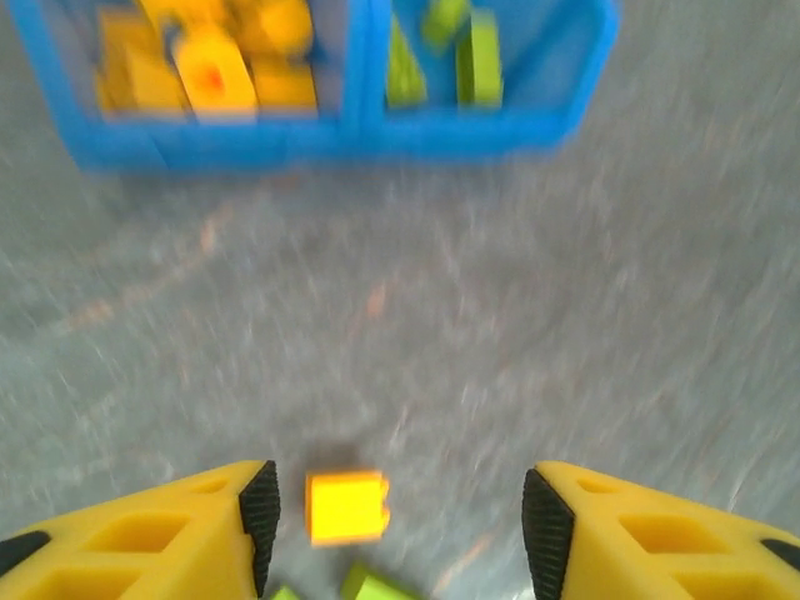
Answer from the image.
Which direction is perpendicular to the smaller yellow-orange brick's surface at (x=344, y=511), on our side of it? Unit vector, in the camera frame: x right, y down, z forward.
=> x=0.29, y=-0.19, z=-0.94
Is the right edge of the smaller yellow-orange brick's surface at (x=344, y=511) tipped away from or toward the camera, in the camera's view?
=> away from the camera
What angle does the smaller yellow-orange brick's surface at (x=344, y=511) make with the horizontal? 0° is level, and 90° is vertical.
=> 1°
